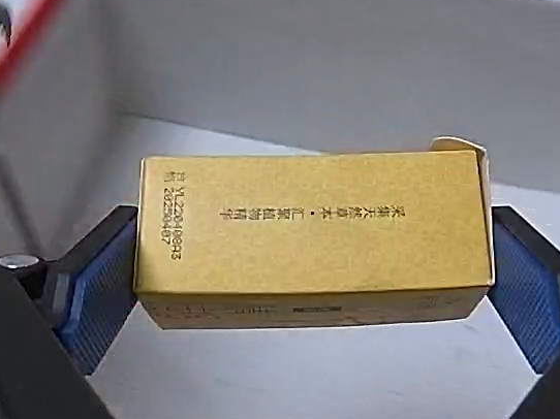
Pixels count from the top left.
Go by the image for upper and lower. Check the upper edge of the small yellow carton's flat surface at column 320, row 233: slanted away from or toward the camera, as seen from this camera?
away
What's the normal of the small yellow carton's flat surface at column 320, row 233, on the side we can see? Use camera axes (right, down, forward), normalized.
(-0.03, -0.37, -0.93)
